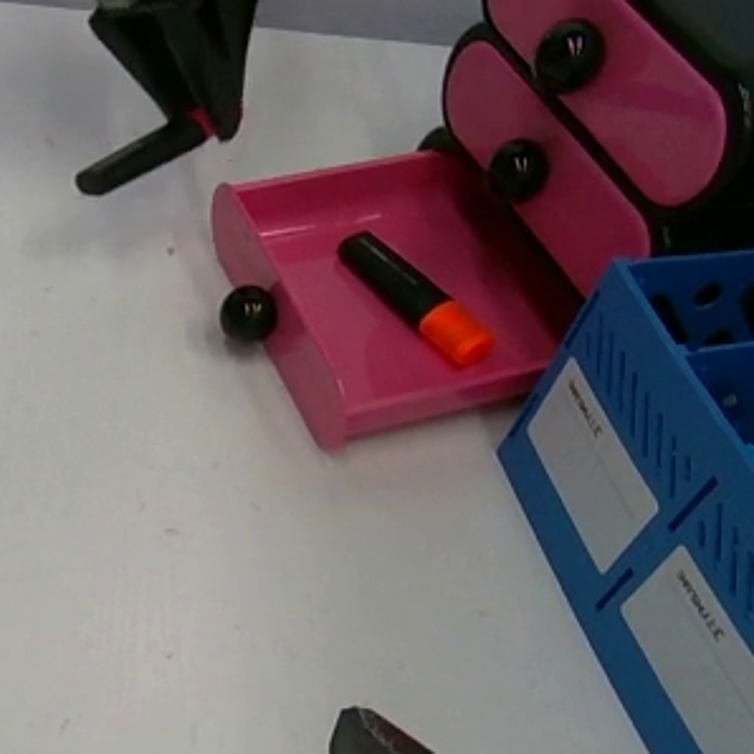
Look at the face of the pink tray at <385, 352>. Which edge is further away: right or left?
The right edge
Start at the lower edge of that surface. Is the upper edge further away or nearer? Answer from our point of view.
Further away
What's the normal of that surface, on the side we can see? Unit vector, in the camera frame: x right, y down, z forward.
(0.22, -0.69, -0.69)
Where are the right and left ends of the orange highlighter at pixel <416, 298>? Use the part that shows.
<484, 358> and <347, 237>
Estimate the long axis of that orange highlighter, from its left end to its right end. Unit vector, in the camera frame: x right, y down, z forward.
(0.64, 0.62, -0.46)
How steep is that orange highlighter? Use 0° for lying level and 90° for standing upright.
3°
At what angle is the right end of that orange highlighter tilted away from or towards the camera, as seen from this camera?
29° towards the camera
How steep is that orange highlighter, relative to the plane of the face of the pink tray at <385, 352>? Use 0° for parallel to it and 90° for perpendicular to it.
2°
